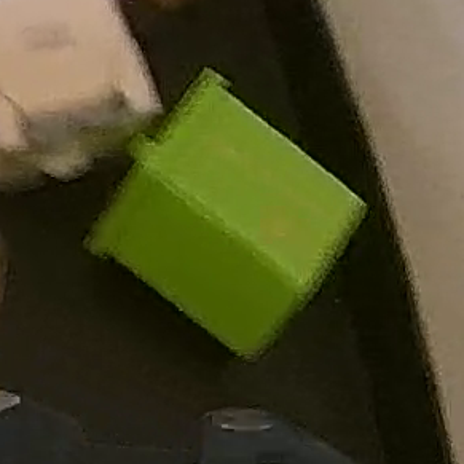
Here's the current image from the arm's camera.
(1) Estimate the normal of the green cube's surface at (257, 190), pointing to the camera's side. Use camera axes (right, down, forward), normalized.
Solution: [0.32, -0.31, -0.89]
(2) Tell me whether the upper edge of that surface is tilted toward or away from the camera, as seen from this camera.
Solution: away
